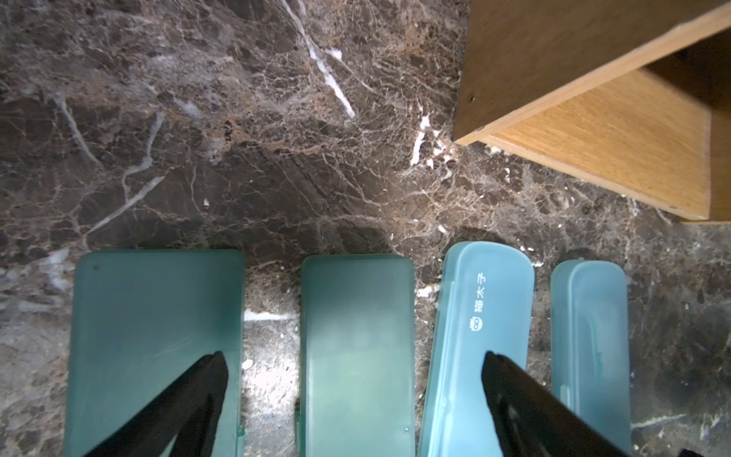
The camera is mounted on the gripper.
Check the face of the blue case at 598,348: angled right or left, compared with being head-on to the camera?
right

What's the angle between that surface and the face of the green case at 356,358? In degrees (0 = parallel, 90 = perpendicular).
1 degree

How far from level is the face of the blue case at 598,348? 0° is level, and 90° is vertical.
1 degree

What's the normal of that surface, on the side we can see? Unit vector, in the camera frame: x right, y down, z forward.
x=0.29, y=-0.03, z=-0.96

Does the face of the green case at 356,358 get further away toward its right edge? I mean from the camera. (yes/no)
yes

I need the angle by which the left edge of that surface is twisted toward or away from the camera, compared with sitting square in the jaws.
15 degrees toward the camera

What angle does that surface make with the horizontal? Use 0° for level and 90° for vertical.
2 degrees

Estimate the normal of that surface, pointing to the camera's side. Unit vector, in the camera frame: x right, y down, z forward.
x=0.29, y=-0.04, z=-0.96

